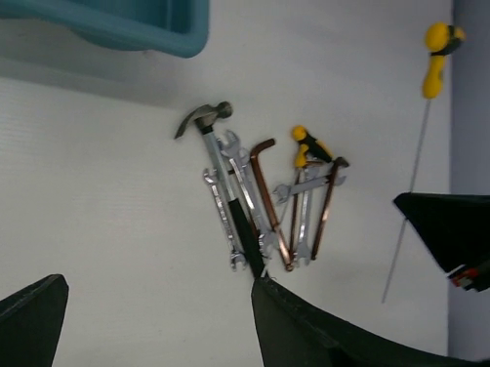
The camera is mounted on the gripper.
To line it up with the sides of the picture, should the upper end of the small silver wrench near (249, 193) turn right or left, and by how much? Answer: turn it right by 20°
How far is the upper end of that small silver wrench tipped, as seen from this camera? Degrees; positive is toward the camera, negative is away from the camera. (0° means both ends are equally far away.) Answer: 9
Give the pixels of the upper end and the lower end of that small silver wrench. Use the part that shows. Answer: (226, 130) and (272, 255)
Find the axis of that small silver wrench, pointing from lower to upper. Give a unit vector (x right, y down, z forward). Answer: [-0.35, -0.93, -0.12]
